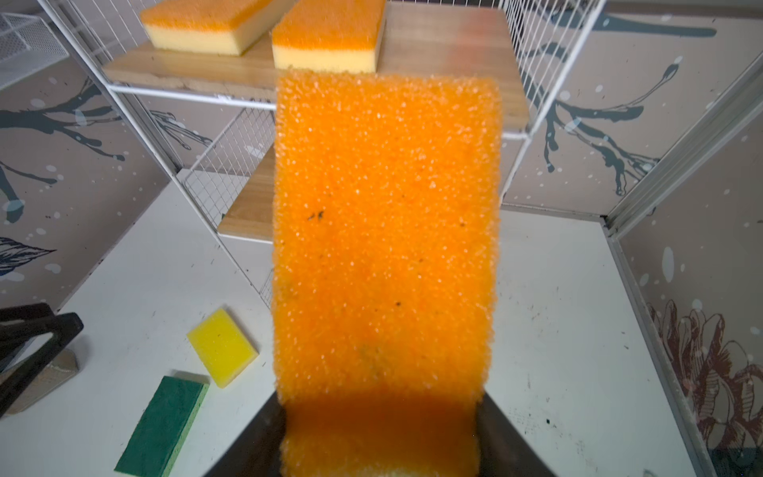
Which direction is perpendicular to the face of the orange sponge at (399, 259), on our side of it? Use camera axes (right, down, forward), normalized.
(-0.02, 0.03, -1.00)
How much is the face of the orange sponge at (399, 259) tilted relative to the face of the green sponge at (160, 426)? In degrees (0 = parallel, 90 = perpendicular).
38 degrees.
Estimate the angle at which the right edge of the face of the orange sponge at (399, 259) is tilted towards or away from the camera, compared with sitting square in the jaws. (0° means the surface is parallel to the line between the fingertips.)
2 degrees towards.
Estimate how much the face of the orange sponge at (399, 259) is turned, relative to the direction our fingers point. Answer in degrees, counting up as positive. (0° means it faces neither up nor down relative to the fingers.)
26
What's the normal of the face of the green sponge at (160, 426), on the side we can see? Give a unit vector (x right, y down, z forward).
(0.03, -0.58, -0.81)
